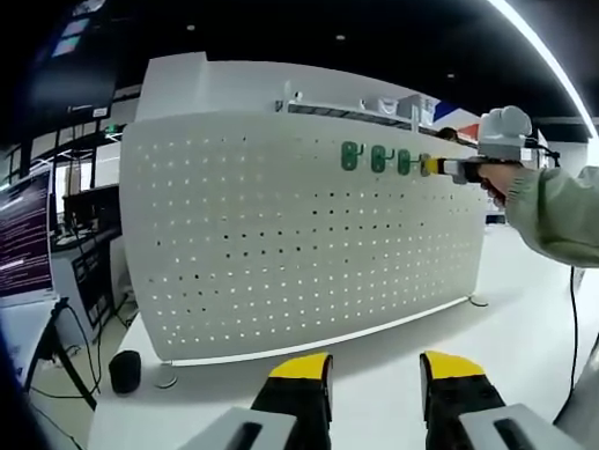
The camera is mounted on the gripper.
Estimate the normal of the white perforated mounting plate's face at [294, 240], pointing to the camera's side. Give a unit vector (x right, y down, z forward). x=0.23, y=0.16, z=-0.96
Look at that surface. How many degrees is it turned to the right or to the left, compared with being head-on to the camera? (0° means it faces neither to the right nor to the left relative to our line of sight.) right by 13 degrees
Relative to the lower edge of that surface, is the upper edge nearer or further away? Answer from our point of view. nearer
